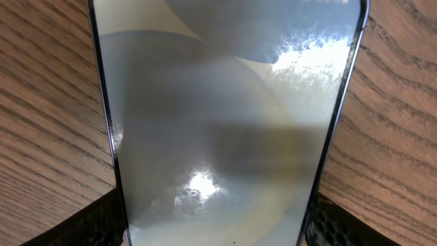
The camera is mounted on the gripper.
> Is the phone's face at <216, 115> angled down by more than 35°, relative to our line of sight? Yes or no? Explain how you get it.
Normal (right, down, forward): x=-0.02, y=0.36, z=-0.93
Result: no
